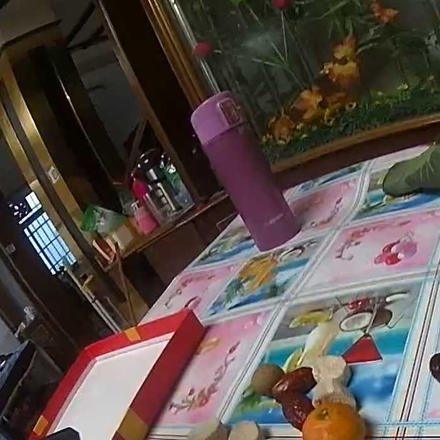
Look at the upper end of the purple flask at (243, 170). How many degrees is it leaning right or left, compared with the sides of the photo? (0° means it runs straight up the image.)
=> 25° left
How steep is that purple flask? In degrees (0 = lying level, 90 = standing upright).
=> 86°
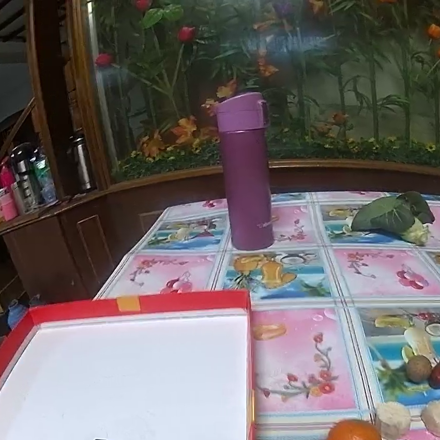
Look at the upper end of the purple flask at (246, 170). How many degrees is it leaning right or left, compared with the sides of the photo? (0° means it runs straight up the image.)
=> 5° left
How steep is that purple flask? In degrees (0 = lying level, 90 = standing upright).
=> 88°
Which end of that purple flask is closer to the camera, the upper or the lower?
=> upper
